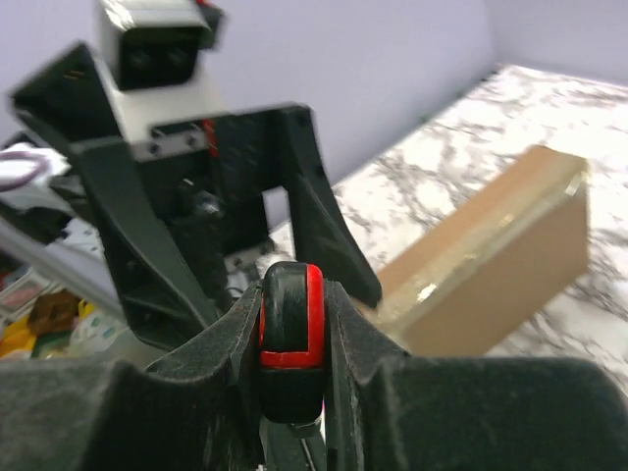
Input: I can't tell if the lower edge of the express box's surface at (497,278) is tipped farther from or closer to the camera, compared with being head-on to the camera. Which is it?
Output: farther
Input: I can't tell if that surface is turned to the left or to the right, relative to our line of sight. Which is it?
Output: right
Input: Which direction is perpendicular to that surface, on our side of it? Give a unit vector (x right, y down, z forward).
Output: [0.41, 0.49, -0.77]
